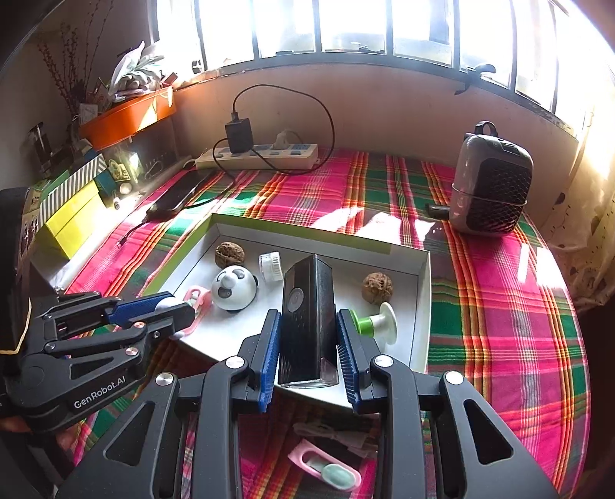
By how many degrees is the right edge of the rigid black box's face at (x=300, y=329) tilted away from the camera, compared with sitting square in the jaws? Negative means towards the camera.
-40
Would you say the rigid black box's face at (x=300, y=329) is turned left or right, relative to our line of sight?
Left.
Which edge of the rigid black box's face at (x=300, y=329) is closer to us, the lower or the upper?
Lower.
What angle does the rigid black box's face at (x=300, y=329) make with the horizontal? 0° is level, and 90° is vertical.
37 degrees.
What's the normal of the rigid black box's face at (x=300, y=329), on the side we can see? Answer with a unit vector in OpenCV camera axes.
[-0.64, -0.47, -0.61]
